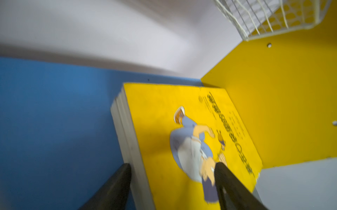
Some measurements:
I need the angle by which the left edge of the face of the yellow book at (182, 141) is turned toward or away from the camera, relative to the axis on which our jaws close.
37° toward.
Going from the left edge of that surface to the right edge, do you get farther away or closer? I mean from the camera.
Farther away.
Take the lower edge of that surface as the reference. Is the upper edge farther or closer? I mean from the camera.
Farther.
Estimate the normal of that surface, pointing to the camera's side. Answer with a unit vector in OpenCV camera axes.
[0.59, -0.42, -0.69]
